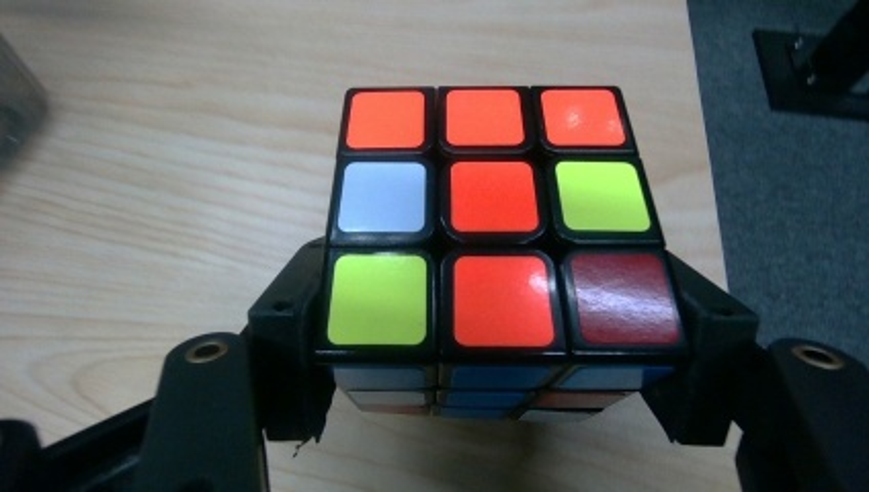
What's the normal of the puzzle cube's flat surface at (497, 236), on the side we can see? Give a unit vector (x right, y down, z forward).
(-0.03, -0.48, -0.88)

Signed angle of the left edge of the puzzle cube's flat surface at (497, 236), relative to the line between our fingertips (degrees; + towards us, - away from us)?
-2

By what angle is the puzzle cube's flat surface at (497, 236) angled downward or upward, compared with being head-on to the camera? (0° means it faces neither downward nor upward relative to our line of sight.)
30° upward

